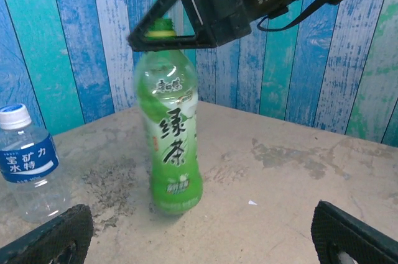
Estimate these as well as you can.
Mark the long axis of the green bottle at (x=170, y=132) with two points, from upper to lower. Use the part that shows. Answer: (x=160, y=51) and (x=180, y=213)
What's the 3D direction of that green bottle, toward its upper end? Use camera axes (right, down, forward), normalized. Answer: (-0.05, -0.89, -0.45)
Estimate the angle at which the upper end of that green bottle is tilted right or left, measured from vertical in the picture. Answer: left by 7 deg
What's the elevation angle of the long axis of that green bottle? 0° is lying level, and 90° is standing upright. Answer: 86 deg
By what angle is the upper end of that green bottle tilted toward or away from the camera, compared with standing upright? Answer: 0 deg
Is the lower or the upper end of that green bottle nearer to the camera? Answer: the upper end
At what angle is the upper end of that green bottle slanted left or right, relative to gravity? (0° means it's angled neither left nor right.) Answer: left by 4 deg
